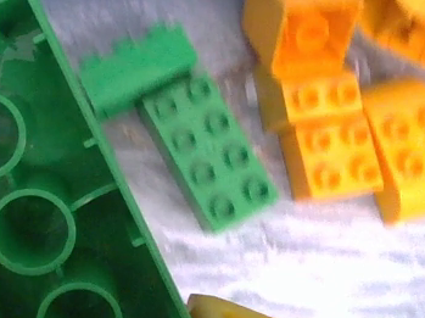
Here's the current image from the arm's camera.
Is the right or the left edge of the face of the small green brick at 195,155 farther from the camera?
right
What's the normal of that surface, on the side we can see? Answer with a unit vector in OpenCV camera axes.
x=0.23, y=-0.13, z=-0.96
